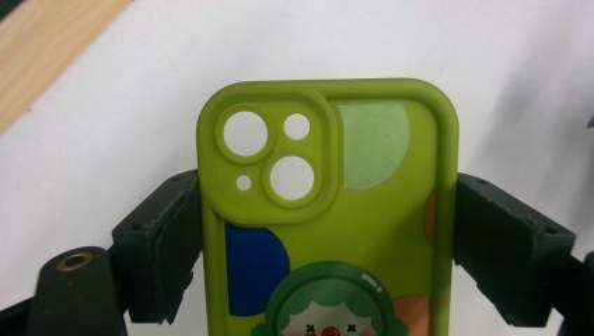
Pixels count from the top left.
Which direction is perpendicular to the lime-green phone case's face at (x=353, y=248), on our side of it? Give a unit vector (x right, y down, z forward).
x=0.01, y=0.11, z=-0.99
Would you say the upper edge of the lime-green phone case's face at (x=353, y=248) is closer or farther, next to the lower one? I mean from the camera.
Closer
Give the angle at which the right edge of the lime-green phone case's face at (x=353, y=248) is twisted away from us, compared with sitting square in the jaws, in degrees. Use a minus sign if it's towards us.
1
